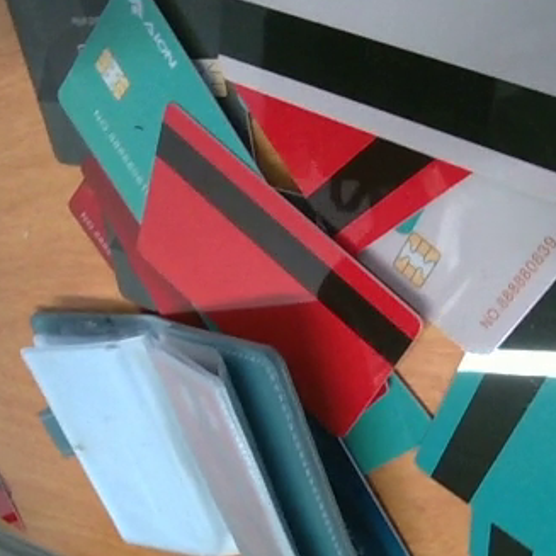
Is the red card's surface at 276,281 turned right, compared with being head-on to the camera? no
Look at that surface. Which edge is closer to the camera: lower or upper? the upper edge
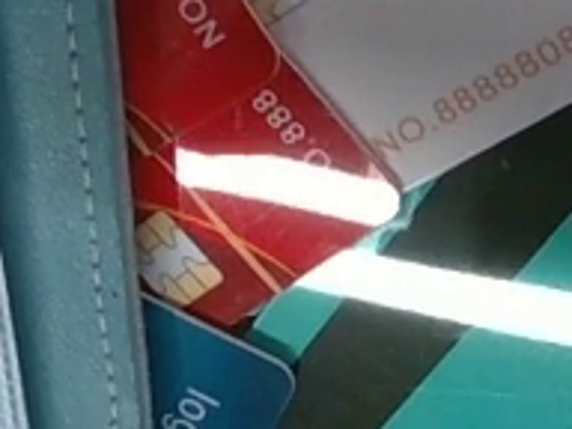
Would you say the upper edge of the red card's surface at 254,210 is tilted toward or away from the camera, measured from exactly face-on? toward the camera
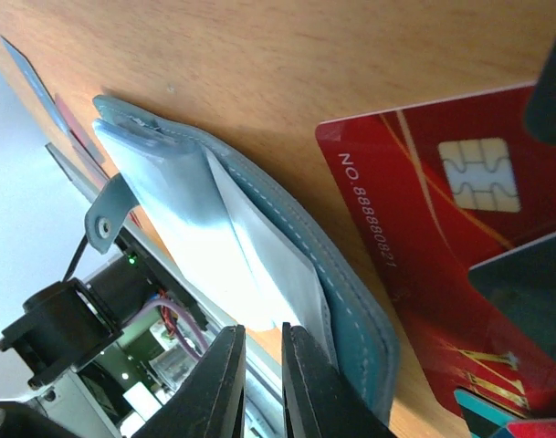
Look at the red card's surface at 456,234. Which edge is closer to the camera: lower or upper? the upper edge
